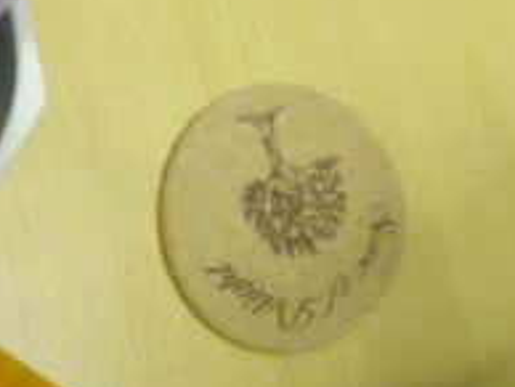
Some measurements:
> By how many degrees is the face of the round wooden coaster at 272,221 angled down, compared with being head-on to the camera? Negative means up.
-12
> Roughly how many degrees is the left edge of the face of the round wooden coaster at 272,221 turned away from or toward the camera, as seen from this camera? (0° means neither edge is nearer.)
36° toward the camera
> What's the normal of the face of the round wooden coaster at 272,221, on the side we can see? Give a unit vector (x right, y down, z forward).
(0.56, -0.20, -0.80)
